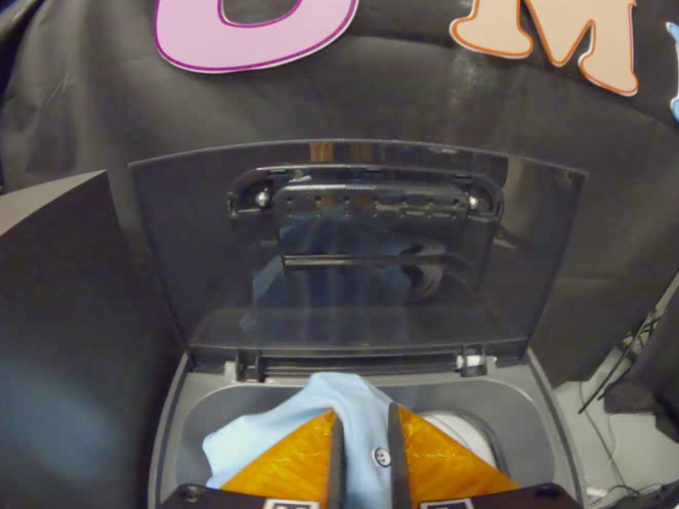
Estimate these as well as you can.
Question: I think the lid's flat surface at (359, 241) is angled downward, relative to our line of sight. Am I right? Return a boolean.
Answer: True

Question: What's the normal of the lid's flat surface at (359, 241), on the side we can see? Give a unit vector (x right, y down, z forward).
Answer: [0.00, 0.50, -0.87]

